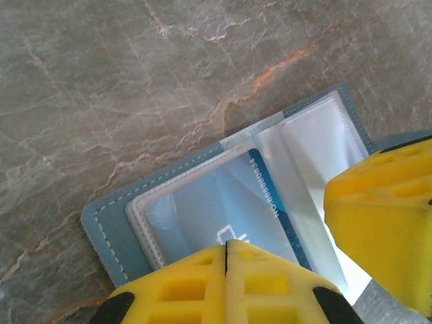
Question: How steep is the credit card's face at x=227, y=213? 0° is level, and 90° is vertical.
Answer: 2°.

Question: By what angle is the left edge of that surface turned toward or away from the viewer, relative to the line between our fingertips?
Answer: 31° toward the viewer.

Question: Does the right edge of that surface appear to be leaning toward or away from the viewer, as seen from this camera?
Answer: Away from the viewer.

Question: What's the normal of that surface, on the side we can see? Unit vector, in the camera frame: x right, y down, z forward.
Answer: x=0.45, y=-0.19, z=-0.87

